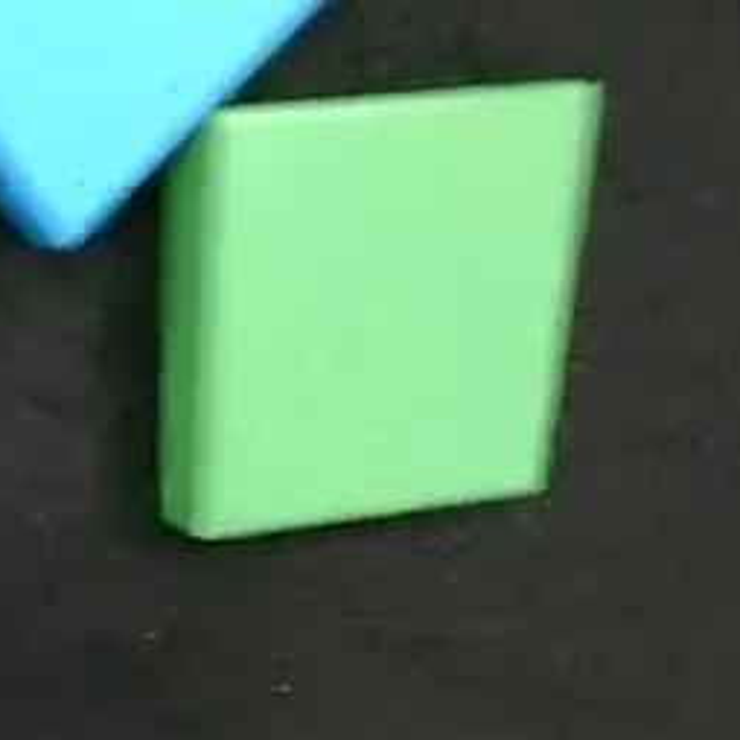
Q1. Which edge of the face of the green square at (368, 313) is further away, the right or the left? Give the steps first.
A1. Normal (right, down, forward): (0.51, 0.15, -0.85)
Result: Right.

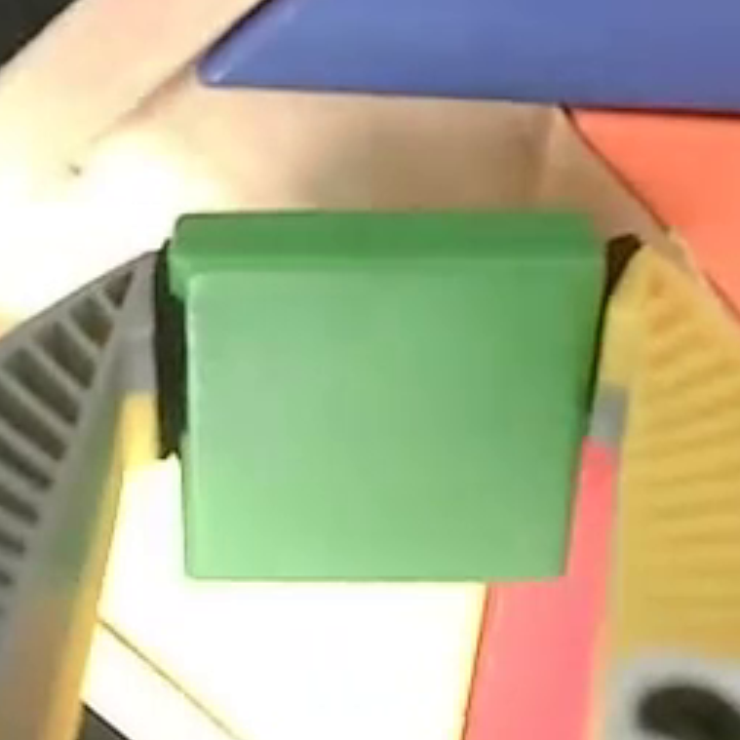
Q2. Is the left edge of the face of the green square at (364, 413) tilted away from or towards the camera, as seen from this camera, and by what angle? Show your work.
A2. Normal (right, down, forward): (0.09, 0.55, -0.83)
Result: 6° towards.

